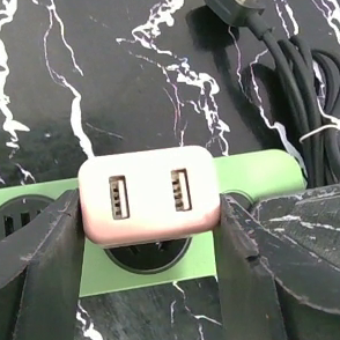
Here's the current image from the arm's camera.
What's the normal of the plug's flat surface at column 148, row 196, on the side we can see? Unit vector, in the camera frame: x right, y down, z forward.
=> x=-0.01, y=-0.09, z=-1.00
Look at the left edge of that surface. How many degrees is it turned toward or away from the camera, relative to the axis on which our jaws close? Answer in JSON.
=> {"direction": "away", "degrees": 3}
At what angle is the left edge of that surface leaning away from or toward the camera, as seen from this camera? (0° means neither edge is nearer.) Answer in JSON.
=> {"direction": "away", "degrees": 4}
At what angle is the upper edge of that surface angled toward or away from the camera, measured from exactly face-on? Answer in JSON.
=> {"direction": "away", "degrees": 2}
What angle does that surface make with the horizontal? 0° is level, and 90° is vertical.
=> 26°.
